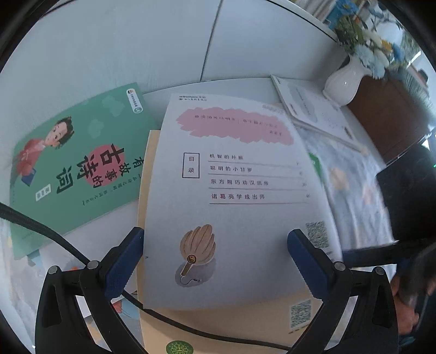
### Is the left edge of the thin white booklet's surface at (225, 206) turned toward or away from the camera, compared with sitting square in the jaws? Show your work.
Normal (right, down, forward): x=0.17, y=-0.48, z=-0.86
Line between the fingertips: x=1.00, y=0.01, z=0.02
Result: Toward.

